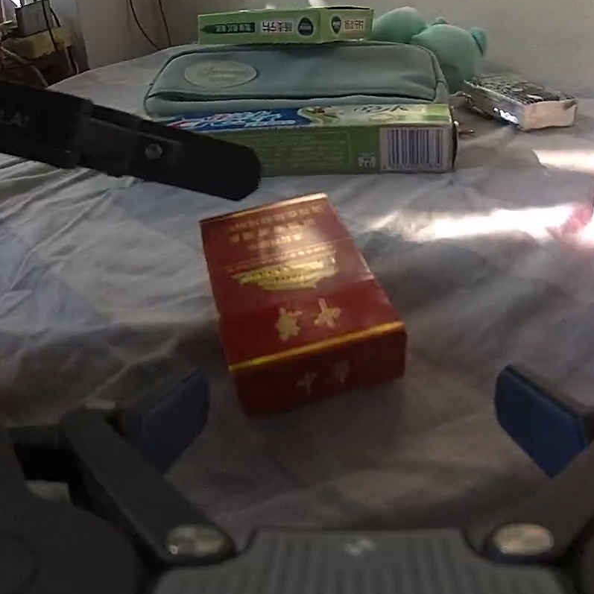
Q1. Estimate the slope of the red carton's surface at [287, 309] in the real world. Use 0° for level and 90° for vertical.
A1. 12°

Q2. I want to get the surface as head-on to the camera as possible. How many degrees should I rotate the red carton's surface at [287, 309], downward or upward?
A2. turn it down by 40°

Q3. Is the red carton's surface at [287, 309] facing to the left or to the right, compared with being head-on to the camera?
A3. left

